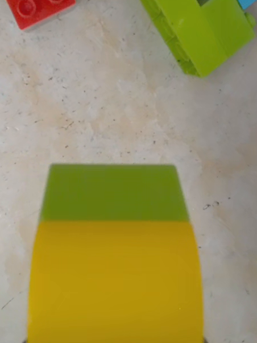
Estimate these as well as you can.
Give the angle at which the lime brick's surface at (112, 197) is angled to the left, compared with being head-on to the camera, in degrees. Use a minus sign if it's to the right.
-1
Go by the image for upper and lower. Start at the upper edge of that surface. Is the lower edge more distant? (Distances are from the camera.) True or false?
false
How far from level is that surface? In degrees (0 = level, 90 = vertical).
74 degrees
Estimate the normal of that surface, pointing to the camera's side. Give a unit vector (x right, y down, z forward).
(0.03, -0.82, -0.57)
